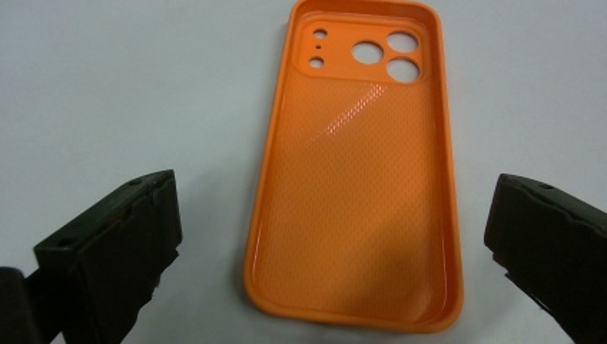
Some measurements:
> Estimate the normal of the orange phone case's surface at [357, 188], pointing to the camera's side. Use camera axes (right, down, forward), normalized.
x=0.01, y=-0.41, z=-0.91
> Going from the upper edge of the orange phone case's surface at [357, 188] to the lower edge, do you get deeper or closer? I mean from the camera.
closer
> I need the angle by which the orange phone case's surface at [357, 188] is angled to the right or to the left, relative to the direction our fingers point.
1° right
